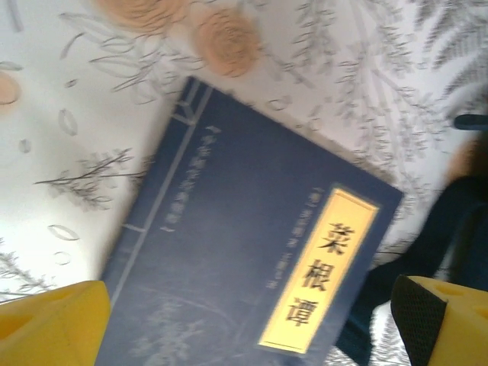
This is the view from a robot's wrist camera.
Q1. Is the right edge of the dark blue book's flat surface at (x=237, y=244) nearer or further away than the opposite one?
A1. Further away.

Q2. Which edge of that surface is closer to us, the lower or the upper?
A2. The upper edge.

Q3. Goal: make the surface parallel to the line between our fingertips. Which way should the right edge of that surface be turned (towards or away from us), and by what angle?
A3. Turn it 19 degrees towards us.

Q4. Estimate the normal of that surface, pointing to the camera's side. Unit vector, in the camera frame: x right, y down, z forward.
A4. [0.30, 0.20, -0.93]

